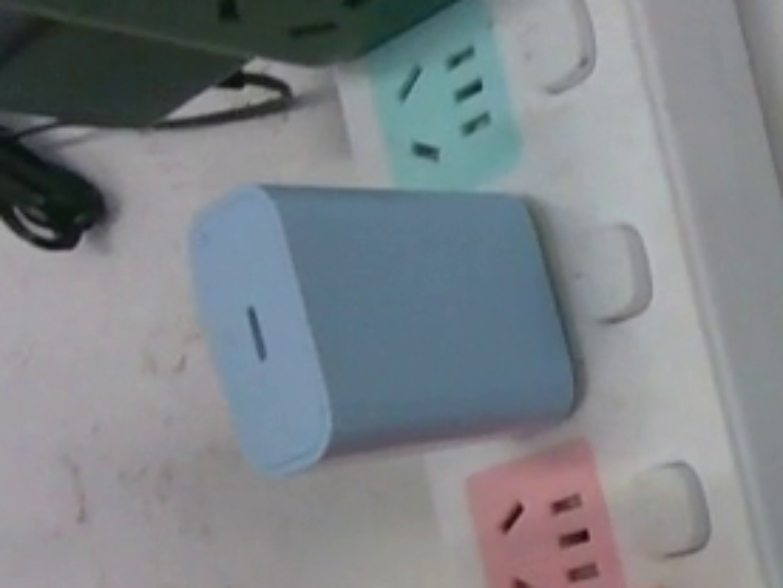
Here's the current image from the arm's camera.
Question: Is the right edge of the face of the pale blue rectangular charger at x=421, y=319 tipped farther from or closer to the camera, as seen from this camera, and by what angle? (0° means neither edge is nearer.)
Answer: 32 degrees farther from the camera

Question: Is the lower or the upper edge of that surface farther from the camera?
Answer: the upper edge

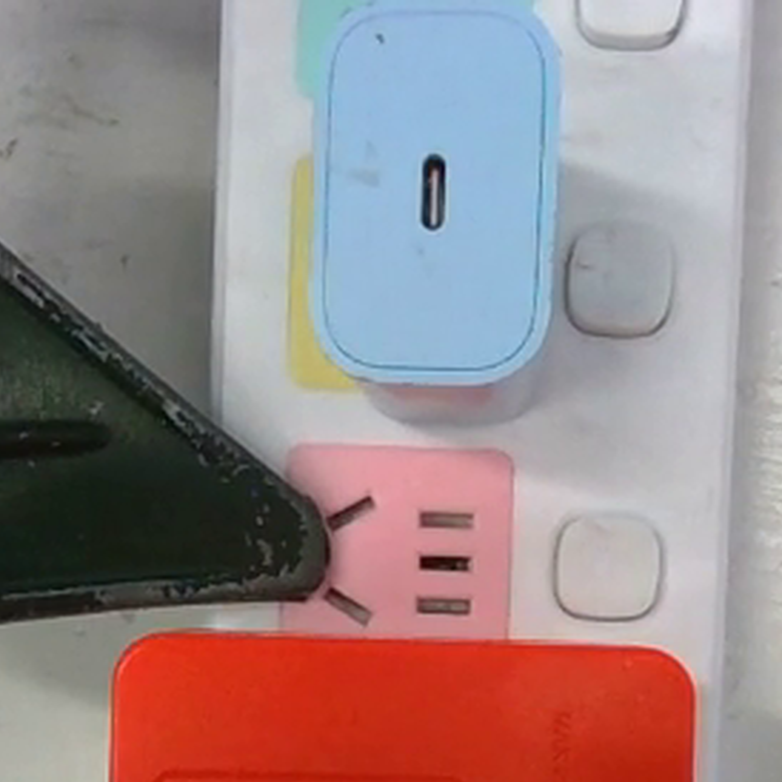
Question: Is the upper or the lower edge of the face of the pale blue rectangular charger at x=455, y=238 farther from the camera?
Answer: the upper edge

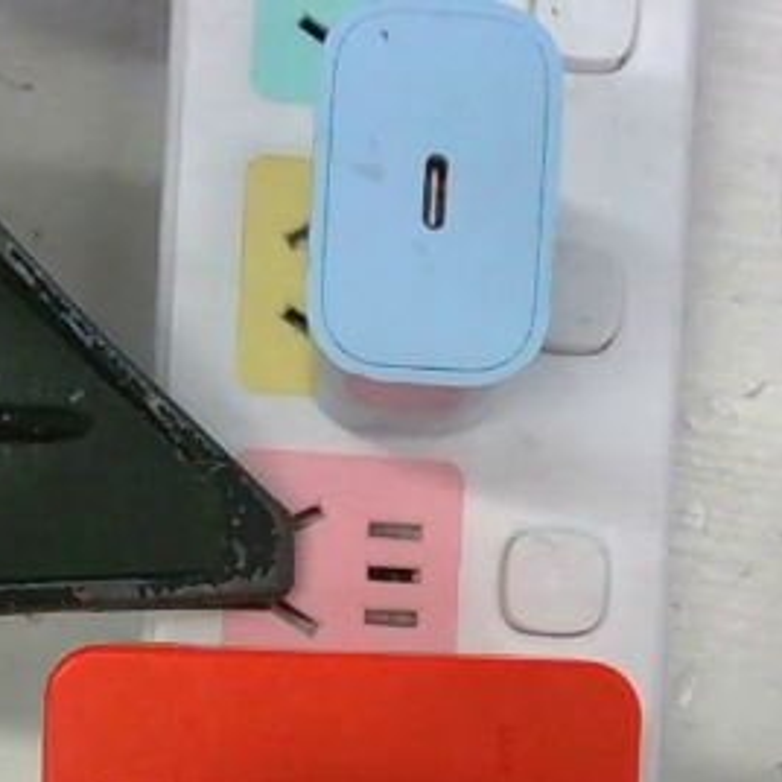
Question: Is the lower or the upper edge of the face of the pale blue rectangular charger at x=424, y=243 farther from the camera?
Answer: the upper edge

